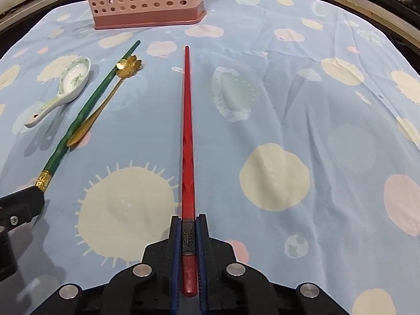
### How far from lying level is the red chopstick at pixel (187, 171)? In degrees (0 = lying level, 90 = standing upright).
3°.

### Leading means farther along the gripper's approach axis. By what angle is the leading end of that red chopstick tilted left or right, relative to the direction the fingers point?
1° left.

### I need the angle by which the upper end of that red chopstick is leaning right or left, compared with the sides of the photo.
1° left.

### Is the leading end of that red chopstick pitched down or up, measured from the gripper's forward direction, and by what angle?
36° up.

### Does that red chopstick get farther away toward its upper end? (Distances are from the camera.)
Yes.

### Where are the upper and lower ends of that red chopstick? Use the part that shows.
(186, 46) and (189, 297)

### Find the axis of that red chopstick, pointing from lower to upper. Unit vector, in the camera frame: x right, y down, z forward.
(-0.07, -0.76, 0.65)

